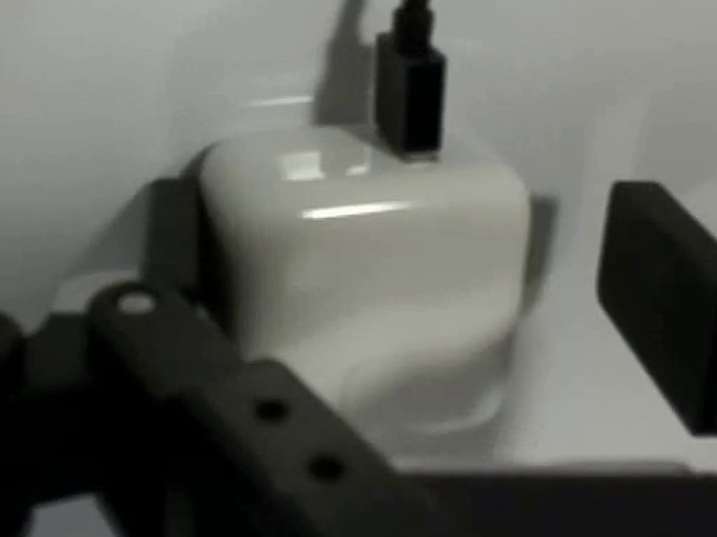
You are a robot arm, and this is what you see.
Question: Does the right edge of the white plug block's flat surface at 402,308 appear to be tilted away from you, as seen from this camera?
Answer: Yes.

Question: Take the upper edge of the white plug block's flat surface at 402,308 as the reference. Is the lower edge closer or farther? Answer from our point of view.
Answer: Farther.

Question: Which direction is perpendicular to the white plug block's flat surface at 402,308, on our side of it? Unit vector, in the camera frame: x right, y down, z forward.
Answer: x=0.31, y=0.47, z=-0.83

